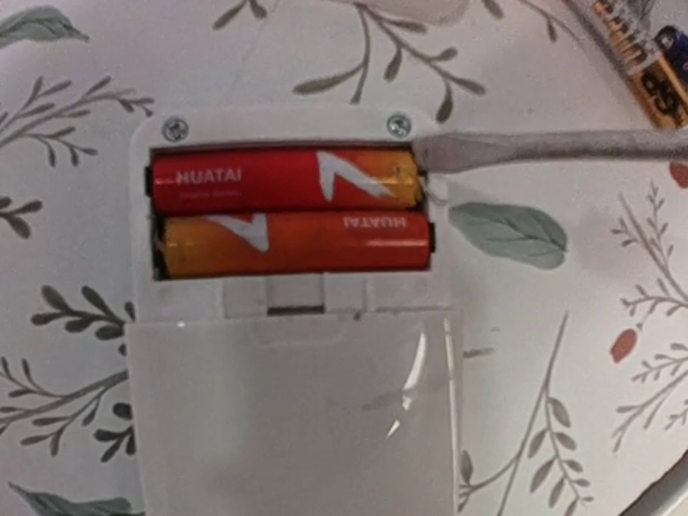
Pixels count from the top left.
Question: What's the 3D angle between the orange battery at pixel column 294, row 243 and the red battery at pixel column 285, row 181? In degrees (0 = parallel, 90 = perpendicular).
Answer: 1°

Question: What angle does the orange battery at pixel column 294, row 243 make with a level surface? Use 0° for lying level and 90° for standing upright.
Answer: 3°

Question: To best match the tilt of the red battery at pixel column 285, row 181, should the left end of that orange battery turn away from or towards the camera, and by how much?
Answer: 0°

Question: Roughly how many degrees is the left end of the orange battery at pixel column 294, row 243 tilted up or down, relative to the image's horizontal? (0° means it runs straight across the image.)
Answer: down by 2°

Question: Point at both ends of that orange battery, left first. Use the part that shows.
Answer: column 157, row 251 and column 431, row 240

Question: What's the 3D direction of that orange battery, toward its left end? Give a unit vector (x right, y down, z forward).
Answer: [-0.99, 0.03, -0.16]

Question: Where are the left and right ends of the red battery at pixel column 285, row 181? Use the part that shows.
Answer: column 150, row 187 and column 421, row 182

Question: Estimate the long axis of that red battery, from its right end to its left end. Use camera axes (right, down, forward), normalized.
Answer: [-0.99, 0.02, -0.15]

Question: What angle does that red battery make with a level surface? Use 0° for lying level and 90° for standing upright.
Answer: 3°

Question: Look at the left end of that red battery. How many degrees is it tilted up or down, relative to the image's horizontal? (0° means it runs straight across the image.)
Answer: down by 1°

